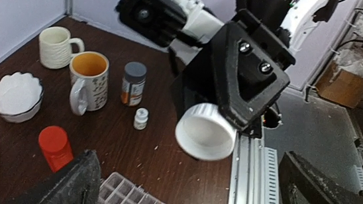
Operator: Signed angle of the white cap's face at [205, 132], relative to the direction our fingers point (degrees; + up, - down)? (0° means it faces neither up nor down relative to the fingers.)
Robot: 5
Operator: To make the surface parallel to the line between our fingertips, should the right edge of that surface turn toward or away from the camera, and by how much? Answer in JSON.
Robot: {"turn": "away", "degrees": 16}
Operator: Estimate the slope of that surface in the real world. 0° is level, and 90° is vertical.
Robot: 81 degrees
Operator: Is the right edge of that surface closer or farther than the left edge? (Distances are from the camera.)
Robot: closer
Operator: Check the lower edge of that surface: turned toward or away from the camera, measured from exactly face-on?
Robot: away
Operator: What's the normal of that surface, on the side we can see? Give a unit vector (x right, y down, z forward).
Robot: [-0.31, 0.52, -0.80]
